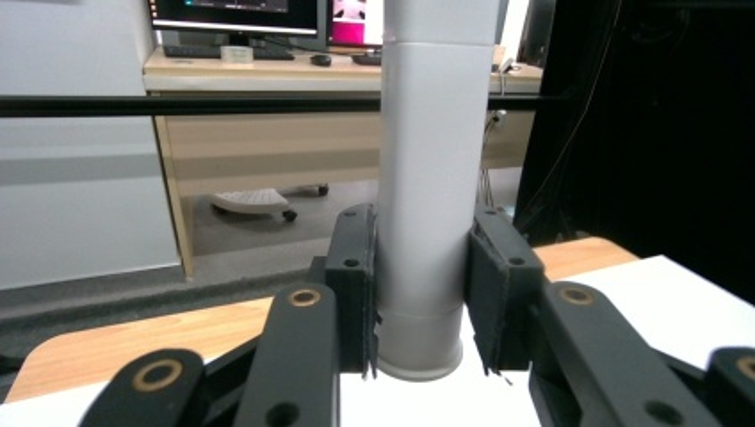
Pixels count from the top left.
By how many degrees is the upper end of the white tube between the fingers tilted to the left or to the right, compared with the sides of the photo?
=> 5 degrees right
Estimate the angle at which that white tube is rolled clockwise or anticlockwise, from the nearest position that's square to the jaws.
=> 3 degrees clockwise
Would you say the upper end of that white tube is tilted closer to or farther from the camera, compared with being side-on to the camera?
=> closer
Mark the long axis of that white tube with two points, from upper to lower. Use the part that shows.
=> (444,0) and (411,379)
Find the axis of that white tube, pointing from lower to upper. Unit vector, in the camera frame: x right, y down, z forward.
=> [0.05, -0.96, -0.26]
